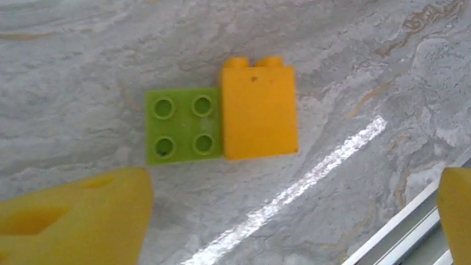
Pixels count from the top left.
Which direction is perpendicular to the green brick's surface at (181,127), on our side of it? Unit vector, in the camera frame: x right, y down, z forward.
x=0.13, y=0.07, z=-0.99

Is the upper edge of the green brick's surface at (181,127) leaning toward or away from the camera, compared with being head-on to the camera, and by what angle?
Toward the camera by 3 degrees.

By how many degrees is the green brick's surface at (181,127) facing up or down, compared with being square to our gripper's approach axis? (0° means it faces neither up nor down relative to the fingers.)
Up by 34 degrees.

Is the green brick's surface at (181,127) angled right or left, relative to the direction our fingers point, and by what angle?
Right by 20 degrees.

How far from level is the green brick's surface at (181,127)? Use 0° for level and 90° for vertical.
2 degrees.

